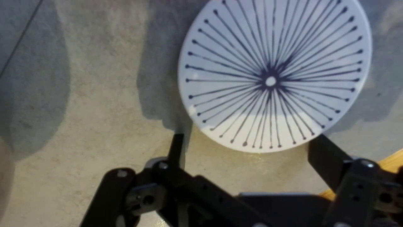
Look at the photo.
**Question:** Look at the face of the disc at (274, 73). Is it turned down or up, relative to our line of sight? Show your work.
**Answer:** Normal (right, down, forward): [-0.03, 0.49, -0.87]
Result: down

